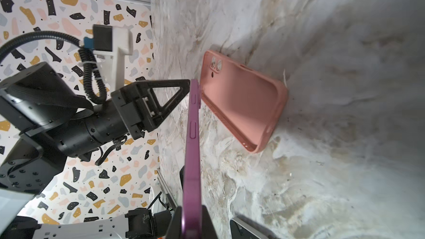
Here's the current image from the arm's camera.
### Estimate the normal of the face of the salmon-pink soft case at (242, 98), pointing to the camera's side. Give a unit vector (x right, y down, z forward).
[-0.86, 0.06, -0.50]

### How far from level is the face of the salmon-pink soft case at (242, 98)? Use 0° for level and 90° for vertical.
1 degree

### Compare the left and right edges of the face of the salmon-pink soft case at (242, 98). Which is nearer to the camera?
right

